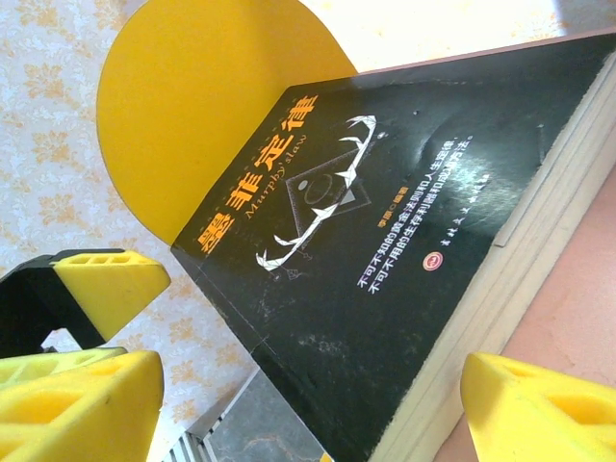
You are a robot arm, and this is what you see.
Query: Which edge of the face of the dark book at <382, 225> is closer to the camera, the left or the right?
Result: The right edge
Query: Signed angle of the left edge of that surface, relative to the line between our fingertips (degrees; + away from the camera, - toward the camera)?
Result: 40
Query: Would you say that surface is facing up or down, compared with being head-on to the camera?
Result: Up
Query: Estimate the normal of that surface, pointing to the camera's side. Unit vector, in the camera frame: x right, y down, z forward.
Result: [-0.65, -0.53, -0.54]
